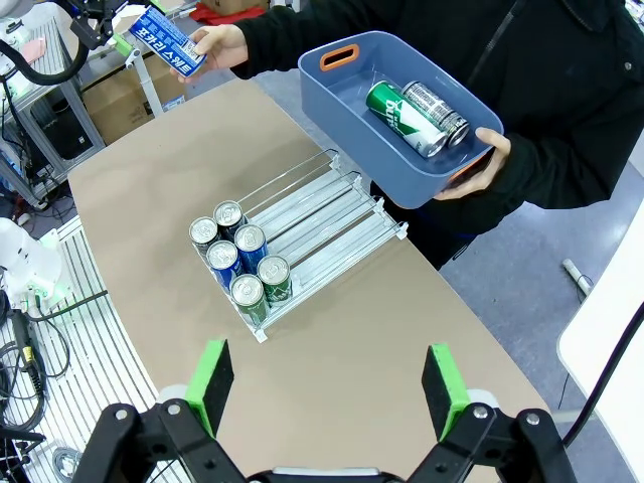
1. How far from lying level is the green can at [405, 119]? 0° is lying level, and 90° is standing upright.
3 deg
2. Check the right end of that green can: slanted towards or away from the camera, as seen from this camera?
towards the camera
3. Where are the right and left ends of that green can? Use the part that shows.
[438, 152] and [371, 88]
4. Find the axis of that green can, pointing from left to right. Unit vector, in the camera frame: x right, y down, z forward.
(0.60, 0.75, -0.28)
